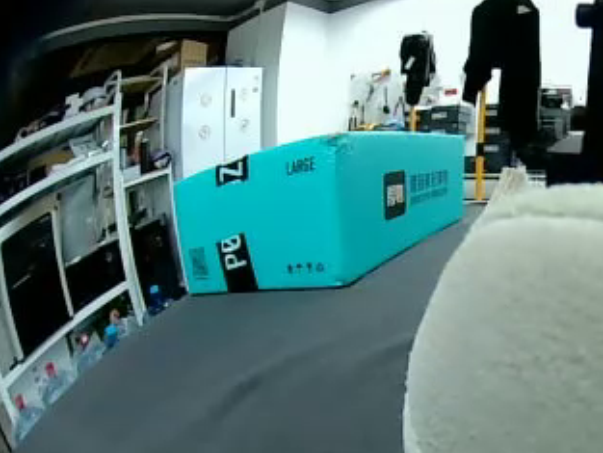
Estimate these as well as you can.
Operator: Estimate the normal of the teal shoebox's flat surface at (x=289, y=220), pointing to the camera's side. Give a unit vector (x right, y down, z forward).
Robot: [-0.60, 0.22, -0.77]
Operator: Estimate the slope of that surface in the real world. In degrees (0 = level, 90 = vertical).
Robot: 89°
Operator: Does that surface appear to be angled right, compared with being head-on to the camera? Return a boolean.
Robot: false
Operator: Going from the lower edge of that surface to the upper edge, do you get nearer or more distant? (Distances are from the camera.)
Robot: nearer
